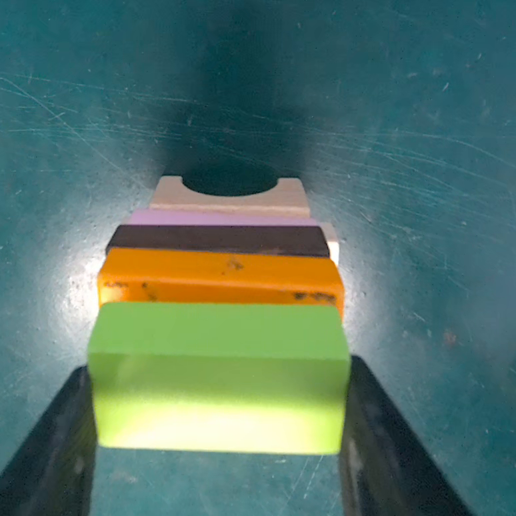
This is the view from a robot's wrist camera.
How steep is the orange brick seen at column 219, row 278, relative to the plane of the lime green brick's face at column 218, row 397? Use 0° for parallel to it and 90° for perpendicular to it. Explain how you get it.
Ends: right column 343, row 284; left column 98, row 273
Axis, left to right (right, down, forward): [1.00, 0.02, 0.08]
Other normal: [0.07, 0.46, -0.89]
Result: 0 degrees

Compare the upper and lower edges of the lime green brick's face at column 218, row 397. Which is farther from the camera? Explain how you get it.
Normal (right, down, forward): [0.07, 0.46, -0.89]
Result: lower

